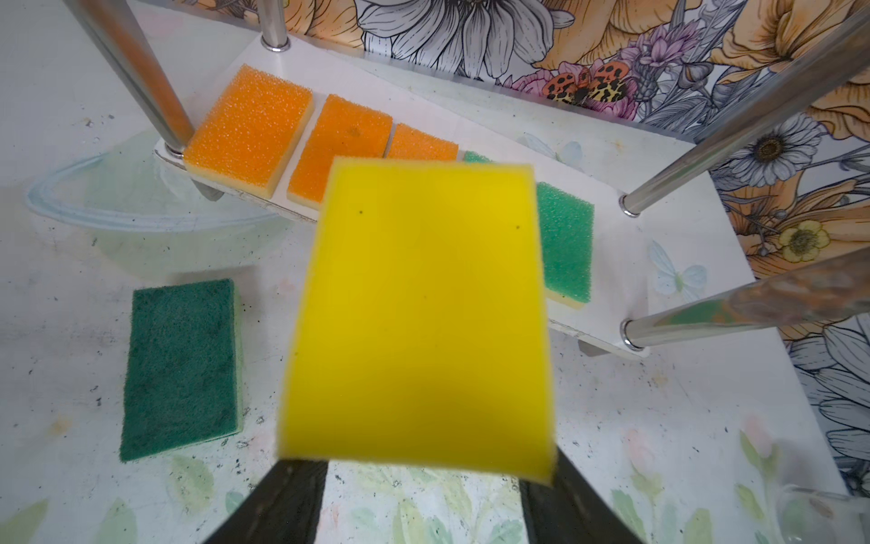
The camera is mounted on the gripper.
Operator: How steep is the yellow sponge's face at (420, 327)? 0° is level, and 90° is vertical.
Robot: 15 deg
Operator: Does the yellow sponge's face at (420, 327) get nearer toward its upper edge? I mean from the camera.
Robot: No
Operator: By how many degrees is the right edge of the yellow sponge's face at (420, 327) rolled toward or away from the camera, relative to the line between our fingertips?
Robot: 1 deg toward the camera
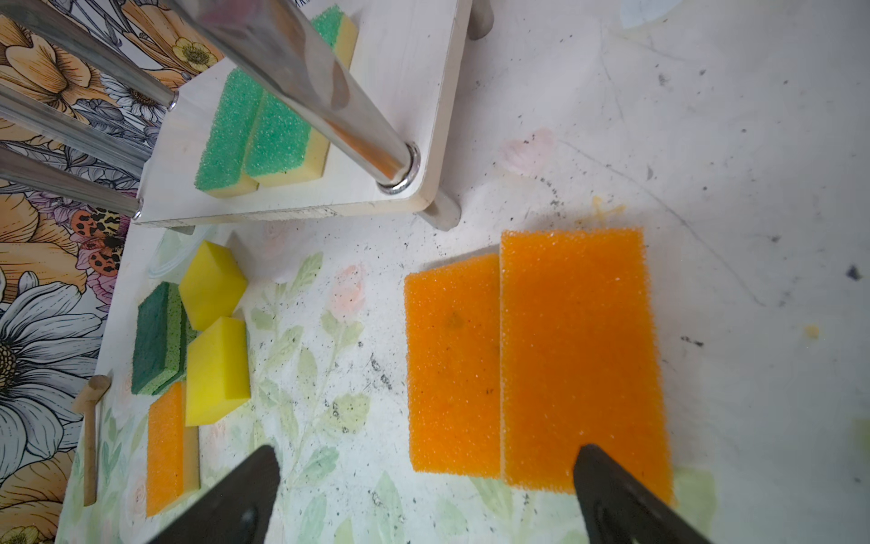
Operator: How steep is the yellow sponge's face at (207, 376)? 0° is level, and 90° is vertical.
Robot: 1 deg
